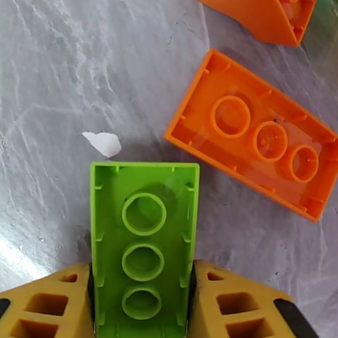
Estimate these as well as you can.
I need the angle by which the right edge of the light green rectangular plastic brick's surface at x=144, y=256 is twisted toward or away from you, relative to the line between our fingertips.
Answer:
1° away.
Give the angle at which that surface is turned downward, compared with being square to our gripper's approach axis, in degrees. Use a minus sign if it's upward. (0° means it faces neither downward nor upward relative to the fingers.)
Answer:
-33
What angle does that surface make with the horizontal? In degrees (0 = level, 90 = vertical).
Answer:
3°.
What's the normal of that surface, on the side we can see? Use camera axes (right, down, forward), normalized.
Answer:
[0.12, 0.02, -0.99]
